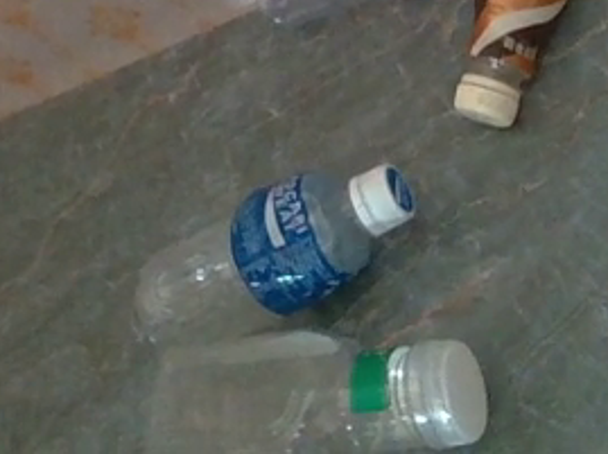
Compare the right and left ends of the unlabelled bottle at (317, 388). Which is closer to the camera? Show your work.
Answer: Ends: left (151, 384); right (485, 392)
Axis, right to left (right, down, forward): x=-0.81, y=0.08, z=0.59
Result: the right end
